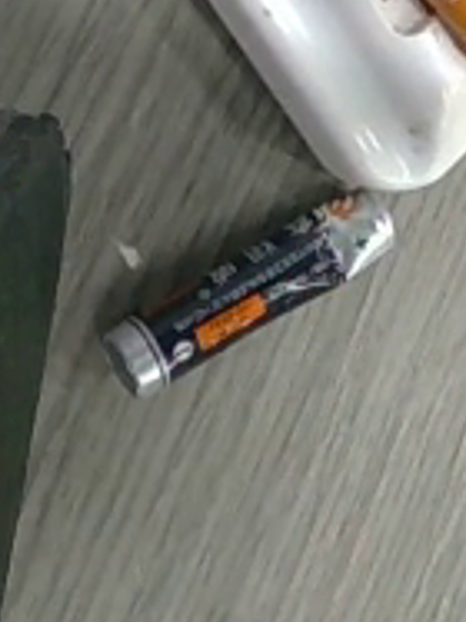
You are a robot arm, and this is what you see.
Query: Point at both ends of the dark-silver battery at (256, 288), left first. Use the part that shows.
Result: (115, 370) and (392, 209)
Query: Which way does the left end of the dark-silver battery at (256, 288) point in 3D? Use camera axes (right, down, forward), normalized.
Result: [-0.82, 0.47, -0.33]
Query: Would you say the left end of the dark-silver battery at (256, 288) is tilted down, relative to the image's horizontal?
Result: Yes
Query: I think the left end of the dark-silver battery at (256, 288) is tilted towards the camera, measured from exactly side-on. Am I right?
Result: Yes
